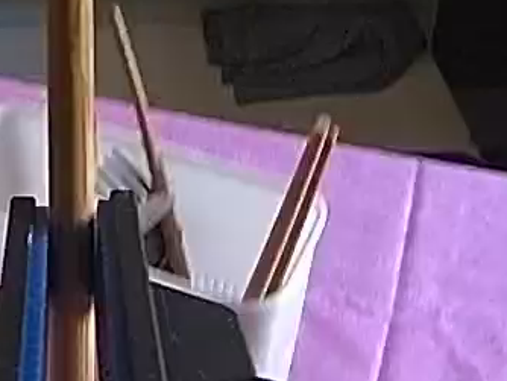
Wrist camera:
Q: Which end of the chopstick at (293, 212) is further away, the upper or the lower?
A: Lower
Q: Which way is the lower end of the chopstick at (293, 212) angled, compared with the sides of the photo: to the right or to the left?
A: Left
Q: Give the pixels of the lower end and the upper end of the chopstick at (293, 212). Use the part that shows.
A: (256, 307) and (329, 116)
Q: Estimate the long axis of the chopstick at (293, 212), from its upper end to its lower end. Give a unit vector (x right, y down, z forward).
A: (-0.22, 0.68, 0.70)
